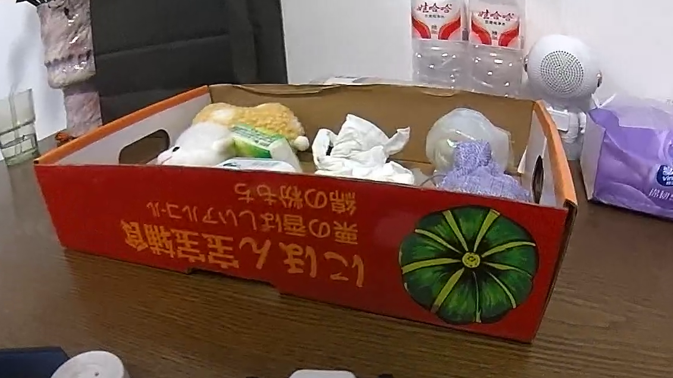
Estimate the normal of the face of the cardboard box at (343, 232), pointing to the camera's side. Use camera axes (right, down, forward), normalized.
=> (-0.35, 0.42, -0.84)
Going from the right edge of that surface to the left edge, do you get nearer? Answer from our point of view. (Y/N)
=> N
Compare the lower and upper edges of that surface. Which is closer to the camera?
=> Upper
